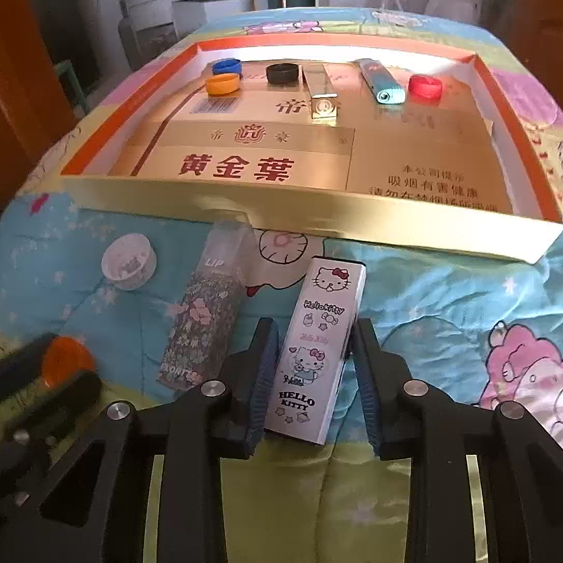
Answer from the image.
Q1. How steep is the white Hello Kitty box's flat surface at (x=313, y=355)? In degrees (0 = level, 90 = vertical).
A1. 1 degree

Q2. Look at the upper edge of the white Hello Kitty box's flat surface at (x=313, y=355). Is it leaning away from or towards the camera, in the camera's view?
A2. away

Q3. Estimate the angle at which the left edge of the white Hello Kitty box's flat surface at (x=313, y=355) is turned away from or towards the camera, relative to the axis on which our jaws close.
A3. 3 degrees away

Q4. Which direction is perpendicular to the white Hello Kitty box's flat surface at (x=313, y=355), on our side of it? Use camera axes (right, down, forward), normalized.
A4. (-0.14, -0.50, -0.86)

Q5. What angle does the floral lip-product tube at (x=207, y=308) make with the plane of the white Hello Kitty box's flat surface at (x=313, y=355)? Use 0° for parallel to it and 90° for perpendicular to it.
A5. 0 degrees

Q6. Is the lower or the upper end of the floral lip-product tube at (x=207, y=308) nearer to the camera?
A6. lower

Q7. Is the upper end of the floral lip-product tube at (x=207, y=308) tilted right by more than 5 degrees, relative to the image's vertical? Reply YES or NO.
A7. YES

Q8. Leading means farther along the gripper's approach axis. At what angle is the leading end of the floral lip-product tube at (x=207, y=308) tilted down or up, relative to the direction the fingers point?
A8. 39 degrees up

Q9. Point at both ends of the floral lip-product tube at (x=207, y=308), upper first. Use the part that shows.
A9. (x=237, y=222) and (x=182, y=394)

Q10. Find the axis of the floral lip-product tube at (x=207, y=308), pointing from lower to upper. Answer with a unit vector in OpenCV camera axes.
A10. (0.20, -0.86, 0.47)

